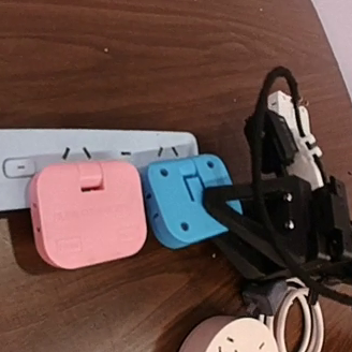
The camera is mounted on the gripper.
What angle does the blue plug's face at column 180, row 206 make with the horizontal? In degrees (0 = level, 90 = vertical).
12°.
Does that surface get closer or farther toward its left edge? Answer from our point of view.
Closer.
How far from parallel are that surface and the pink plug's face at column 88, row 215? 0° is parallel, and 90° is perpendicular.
15°.
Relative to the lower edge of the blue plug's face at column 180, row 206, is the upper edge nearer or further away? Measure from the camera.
Further away.
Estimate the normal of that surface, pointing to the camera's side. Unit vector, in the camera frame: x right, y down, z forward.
x=0.51, y=-0.40, z=-0.76
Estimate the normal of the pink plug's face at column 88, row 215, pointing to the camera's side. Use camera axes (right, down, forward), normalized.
x=0.65, y=-0.17, z=-0.74
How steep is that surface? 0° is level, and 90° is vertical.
3°.
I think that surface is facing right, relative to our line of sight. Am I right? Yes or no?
Yes.
